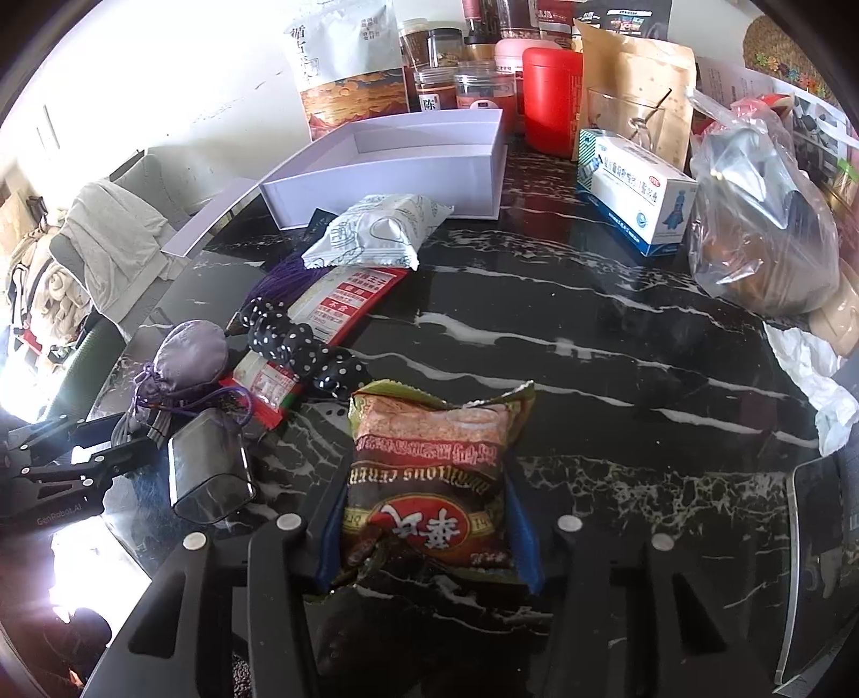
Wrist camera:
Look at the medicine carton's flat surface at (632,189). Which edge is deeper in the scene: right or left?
the left edge
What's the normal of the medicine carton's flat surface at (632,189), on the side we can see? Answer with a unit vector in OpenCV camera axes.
[-0.98, 0.22, -0.03]
